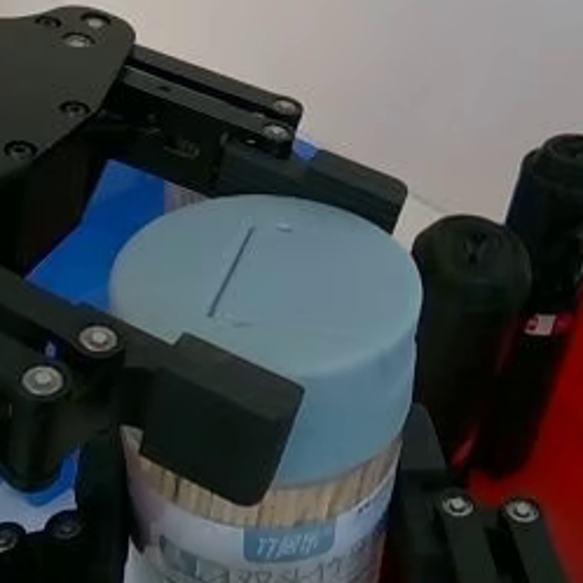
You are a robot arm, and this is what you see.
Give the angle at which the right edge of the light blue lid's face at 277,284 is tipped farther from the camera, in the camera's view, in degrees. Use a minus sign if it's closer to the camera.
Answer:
4
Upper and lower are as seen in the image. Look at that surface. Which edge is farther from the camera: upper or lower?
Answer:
Upper.
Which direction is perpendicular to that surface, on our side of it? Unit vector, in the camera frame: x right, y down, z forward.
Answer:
(0.06, -0.78, -0.62)
